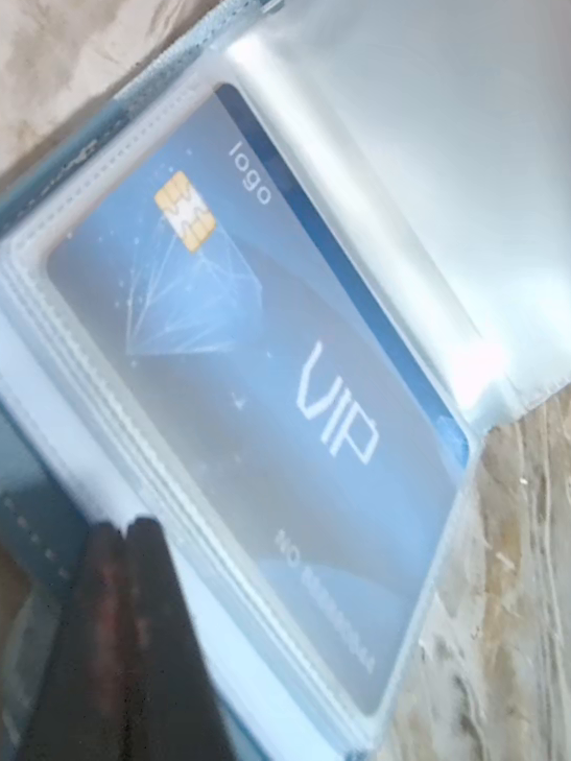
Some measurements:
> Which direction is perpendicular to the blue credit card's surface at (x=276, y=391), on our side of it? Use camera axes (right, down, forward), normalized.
x=0.72, y=-0.09, z=-0.69
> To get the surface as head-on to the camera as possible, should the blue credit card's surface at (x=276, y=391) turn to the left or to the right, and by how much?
turn it to the left by 45 deg
